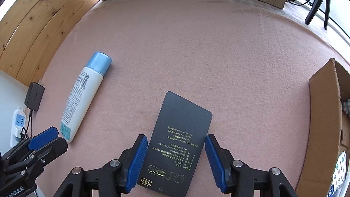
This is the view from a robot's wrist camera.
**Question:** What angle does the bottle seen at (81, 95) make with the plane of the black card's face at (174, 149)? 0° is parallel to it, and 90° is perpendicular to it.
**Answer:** 3 deg.

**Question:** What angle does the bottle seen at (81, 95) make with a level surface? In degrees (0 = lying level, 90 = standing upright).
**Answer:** 3 deg.

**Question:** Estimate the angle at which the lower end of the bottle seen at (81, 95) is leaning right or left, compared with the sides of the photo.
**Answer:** 25 deg left.

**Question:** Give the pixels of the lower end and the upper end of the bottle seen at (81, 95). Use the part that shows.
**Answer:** (64, 140) and (104, 53)

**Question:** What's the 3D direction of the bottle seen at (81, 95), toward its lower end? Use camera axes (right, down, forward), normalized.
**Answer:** [-0.42, 0.89, -0.20]

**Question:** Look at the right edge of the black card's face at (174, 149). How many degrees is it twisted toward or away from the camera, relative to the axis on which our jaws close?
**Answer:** 7 deg away from the camera.

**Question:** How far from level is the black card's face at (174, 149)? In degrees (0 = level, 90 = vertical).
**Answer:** 19 deg.

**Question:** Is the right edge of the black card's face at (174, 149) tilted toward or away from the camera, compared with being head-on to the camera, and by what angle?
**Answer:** 7 deg away from the camera.

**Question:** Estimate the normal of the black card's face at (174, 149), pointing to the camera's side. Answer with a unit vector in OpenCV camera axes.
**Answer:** [0.13, -0.21, -0.97]

